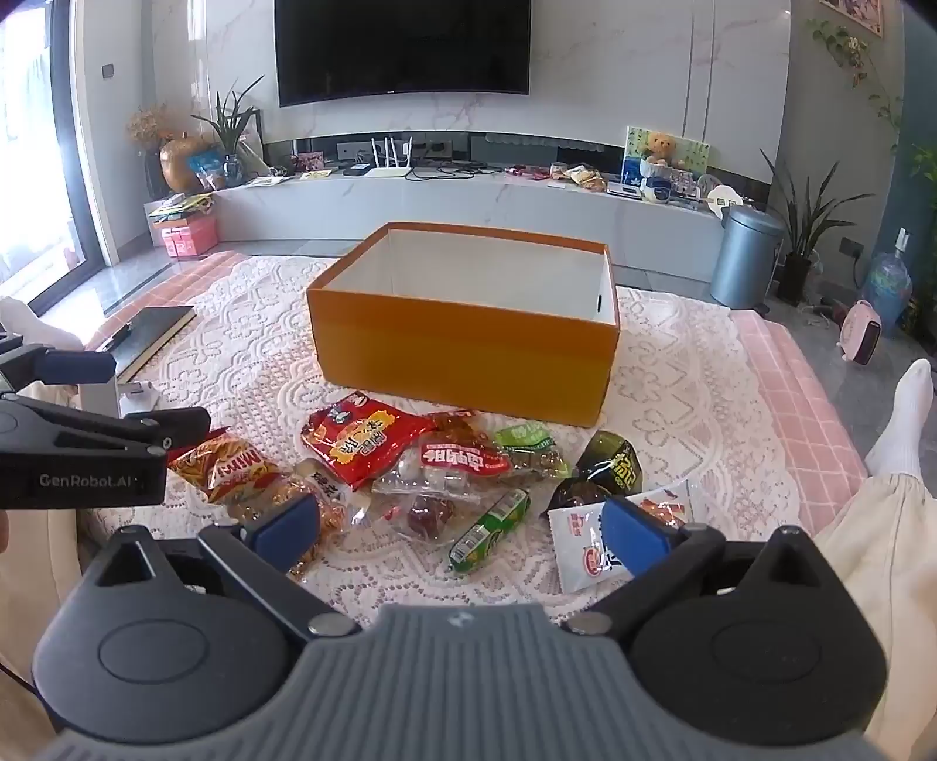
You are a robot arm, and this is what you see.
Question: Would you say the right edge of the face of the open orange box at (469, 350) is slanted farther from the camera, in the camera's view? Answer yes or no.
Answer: No

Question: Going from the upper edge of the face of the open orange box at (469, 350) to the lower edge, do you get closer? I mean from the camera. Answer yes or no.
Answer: No

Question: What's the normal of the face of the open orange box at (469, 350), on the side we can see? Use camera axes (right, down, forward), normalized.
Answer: x=-0.23, y=0.60, z=-0.77

